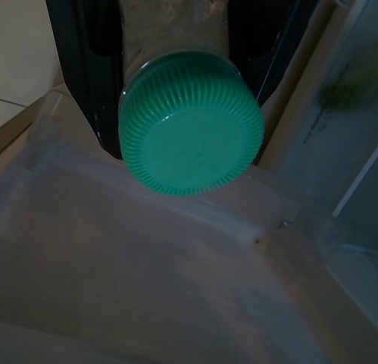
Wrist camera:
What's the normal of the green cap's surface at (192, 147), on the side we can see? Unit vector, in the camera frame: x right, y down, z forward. (0.20, 0.66, -0.72)
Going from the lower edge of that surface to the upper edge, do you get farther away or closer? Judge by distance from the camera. Closer.
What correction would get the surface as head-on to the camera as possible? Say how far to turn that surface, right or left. Turn it left by 16°.
